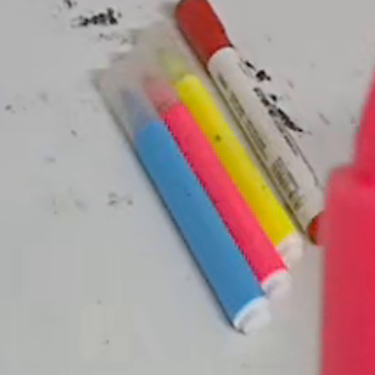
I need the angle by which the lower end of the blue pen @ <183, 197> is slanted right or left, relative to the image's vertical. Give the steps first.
Ends: lower <258, 324>; upper <107, 67>
Result: 30 degrees right

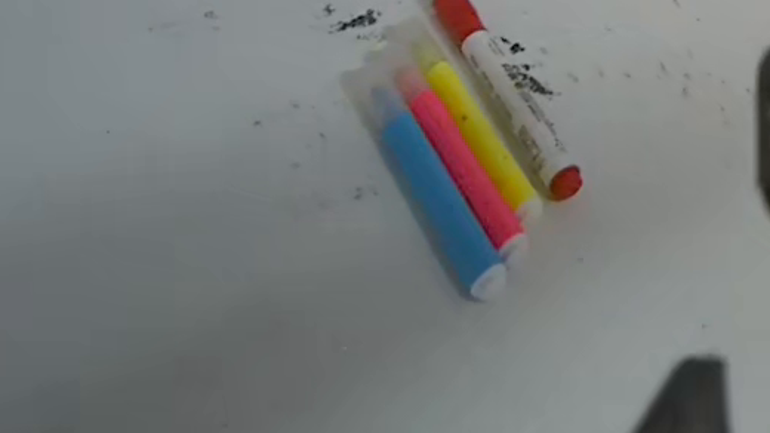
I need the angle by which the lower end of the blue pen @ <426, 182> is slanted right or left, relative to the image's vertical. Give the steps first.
Ends: lower <492, 295>; upper <361, 69>
Result: 30 degrees right

